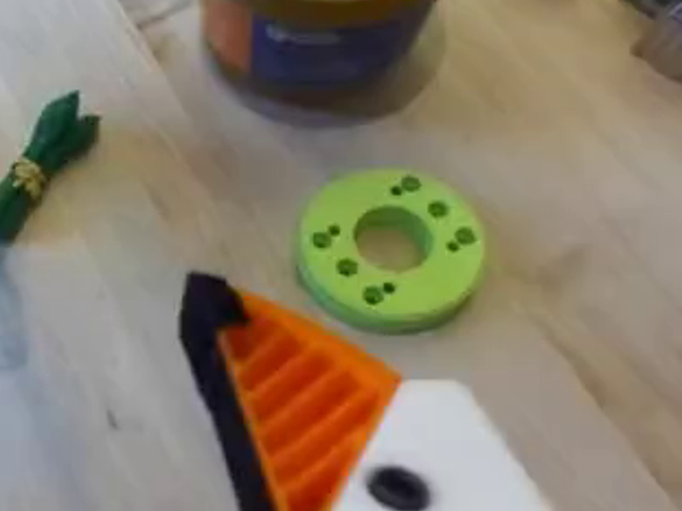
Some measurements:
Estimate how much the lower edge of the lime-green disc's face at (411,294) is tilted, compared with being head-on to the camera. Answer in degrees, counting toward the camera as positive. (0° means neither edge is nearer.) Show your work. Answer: Normal (right, down, forward): x=0.19, y=-0.49, z=-0.85
Result: 28
